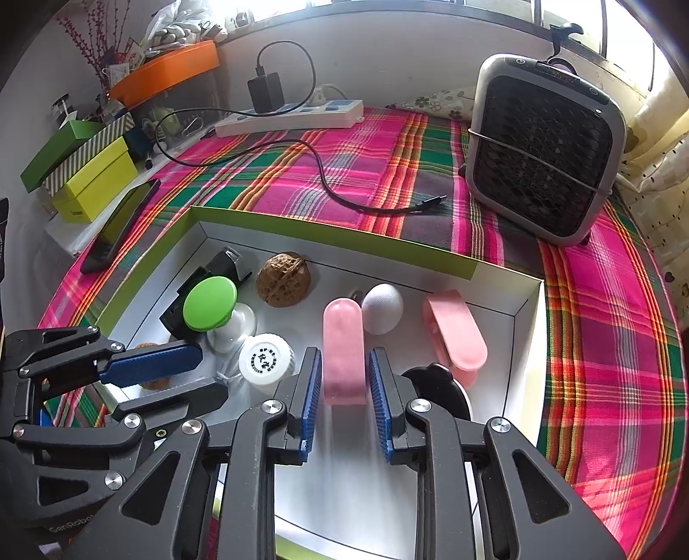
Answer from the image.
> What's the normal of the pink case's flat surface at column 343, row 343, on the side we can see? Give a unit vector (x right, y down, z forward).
x=-0.09, y=-0.55, z=-0.83
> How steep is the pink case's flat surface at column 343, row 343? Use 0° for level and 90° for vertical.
4°
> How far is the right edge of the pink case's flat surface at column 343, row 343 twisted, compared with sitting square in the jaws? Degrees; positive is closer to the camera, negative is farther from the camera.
6
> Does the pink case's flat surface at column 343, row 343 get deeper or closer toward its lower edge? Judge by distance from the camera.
closer
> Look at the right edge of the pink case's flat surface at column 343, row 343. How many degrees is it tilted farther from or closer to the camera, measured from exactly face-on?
6° closer
